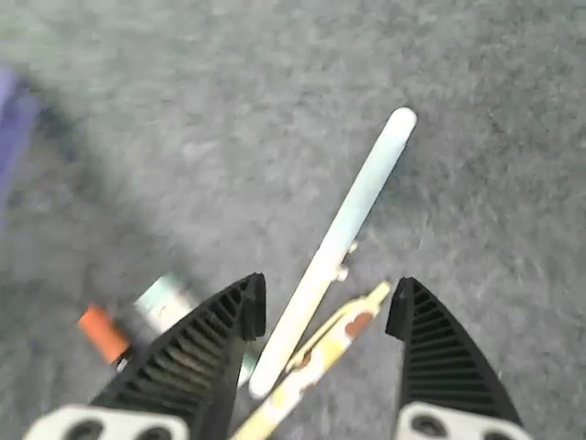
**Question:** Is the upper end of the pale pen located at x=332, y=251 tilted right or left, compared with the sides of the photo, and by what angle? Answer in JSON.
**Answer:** {"direction": "right", "degrees": 28}

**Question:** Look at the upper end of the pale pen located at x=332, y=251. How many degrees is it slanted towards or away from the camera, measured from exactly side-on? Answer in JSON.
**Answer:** {"direction": "away", "degrees": 2}

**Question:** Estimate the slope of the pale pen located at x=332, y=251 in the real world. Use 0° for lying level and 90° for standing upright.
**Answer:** 4°.

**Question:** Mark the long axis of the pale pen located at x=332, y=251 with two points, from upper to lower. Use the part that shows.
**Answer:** x=409, y=109 and x=254, y=397

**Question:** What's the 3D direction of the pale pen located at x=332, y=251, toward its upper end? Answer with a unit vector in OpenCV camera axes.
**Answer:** [0.48, -0.87, 0.06]

